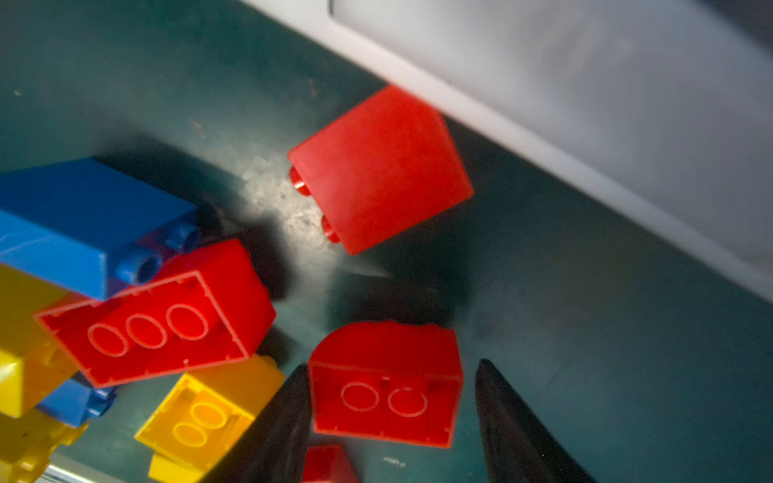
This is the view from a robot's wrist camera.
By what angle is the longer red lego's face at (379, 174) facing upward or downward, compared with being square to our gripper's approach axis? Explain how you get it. Normal (right, down, forward): (-0.08, 0.42, -0.90)
Fingers: (-0.01, -0.50, 0.87)
Result: 5 deg up
